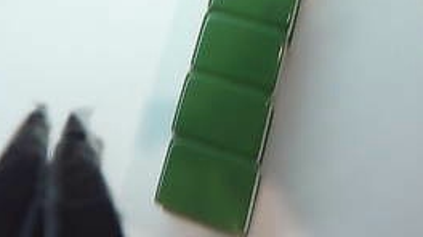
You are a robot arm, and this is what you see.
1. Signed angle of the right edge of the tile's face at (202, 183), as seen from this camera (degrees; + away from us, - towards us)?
-8
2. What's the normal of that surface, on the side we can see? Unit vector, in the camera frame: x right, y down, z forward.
[-0.12, -0.17, -0.98]
